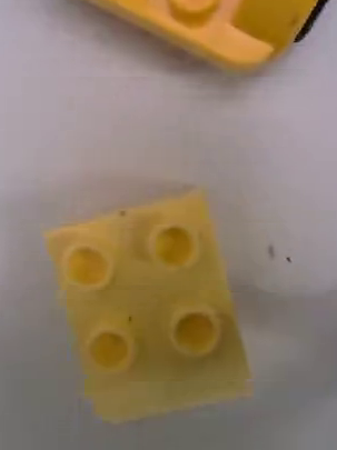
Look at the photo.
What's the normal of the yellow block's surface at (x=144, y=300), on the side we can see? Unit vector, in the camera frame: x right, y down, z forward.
[-0.03, 0.13, -0.99]
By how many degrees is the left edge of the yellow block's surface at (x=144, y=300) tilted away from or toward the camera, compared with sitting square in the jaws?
3 degrees away from the camera
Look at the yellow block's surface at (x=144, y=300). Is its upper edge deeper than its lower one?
nope
